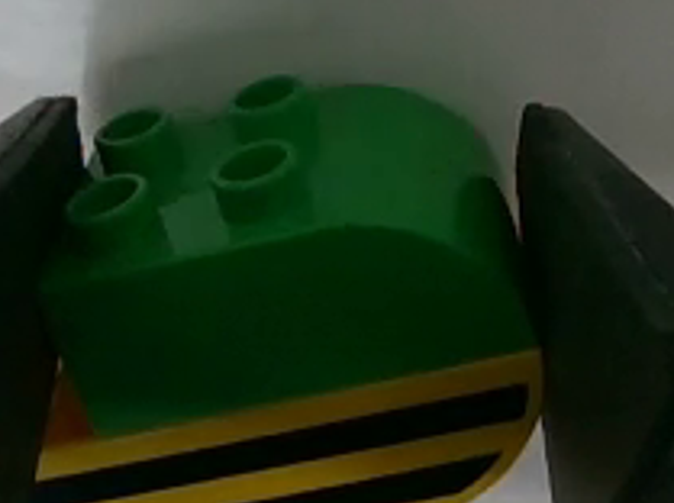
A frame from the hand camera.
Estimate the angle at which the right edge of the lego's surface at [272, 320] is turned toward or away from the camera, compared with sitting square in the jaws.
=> away from the camera by 3°
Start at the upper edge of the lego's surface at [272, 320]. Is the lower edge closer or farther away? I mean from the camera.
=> farther away
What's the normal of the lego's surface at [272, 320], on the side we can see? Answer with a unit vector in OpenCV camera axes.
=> [0.05, 0.56, -0.83]
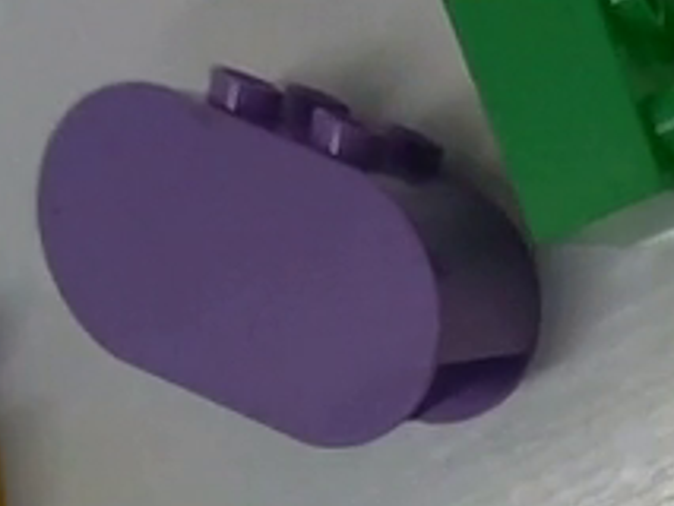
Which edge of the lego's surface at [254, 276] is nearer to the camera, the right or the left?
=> the right edge
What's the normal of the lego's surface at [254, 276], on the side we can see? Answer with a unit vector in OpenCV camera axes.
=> [-0.54, 0.02, -0.84]
